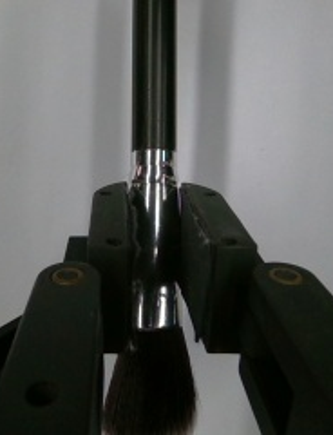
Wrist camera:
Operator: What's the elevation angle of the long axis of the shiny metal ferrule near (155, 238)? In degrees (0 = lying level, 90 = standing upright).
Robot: 3 degrees
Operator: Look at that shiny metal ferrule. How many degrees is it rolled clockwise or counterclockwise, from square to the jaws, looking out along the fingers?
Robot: CCW by 1 degree
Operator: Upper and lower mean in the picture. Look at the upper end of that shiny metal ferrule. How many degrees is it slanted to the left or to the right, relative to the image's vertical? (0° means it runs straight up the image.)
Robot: left by 1 degree
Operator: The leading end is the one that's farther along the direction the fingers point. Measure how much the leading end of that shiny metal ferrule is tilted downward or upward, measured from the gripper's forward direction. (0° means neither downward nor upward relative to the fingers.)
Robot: up by 71 degrees
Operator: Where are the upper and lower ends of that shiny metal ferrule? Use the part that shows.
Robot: (152, 149) and (157, 329)
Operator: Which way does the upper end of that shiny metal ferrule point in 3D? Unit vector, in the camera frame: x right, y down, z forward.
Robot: [-0.03, -1.00, 0.02]
